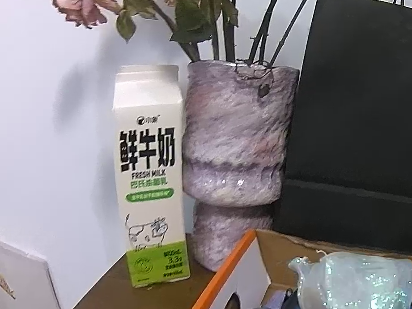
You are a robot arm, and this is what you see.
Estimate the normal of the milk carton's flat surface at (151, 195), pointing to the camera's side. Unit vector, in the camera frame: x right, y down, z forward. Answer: (0.23, 0.22, -0.95)
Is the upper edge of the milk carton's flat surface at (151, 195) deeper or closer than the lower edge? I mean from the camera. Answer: closer
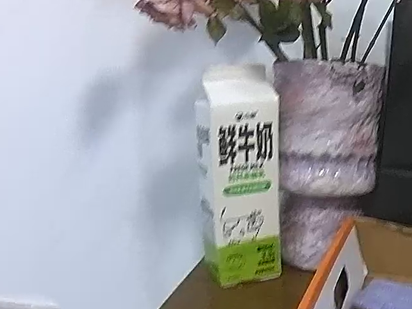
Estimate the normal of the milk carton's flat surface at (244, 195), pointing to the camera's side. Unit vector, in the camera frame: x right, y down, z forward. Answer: (0.24, 0.14, -0.96)
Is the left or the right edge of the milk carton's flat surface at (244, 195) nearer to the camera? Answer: left
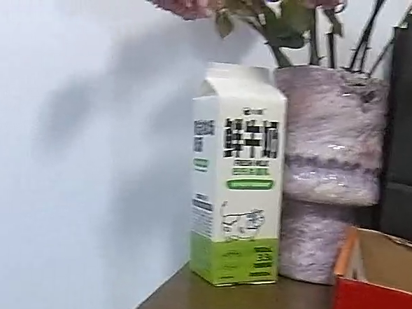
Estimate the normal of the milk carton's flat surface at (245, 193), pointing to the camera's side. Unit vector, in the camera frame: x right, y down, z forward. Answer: (0.36, 0.04, -0.93)
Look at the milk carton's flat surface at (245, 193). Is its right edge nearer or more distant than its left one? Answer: more distant
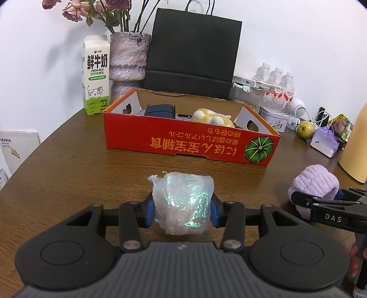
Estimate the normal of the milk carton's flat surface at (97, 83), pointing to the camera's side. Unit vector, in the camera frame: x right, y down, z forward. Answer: (0.63, 0.45, -0.63)
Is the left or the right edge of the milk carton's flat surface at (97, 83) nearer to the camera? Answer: left
